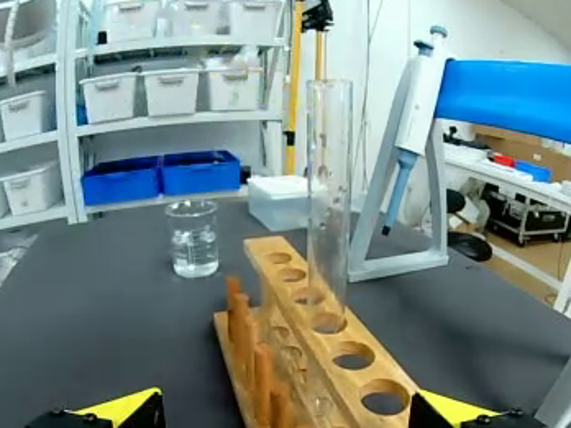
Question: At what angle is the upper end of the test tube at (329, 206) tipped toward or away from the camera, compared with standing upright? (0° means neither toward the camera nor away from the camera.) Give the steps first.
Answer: Ends: upper (328, 80); lower (327, 332)
Axis, lower to upper (right, down, forward): [-0.04, -0.95, -0.31]
Up: [0.01, -0.96, -0.29]
Result: 1 degree toward the camera

